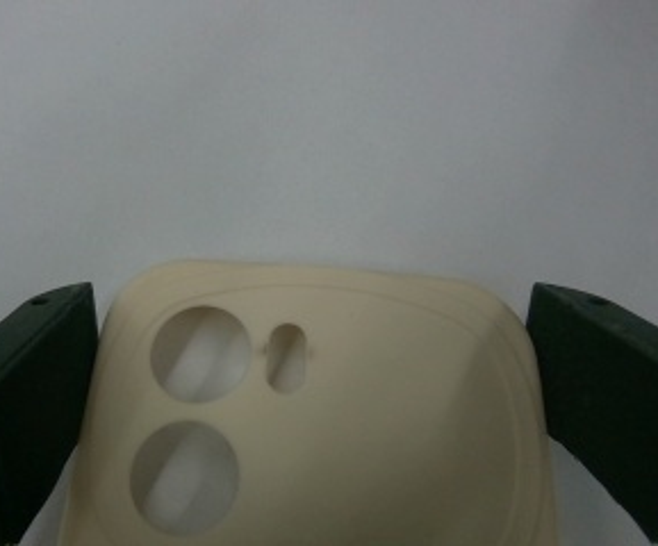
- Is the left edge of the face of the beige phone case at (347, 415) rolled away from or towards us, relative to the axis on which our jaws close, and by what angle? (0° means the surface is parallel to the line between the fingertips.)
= 0°
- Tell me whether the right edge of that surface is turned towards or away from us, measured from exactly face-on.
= away from us
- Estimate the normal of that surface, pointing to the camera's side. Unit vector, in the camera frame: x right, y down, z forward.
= x=0.11, y=-0.34, z=-0.94
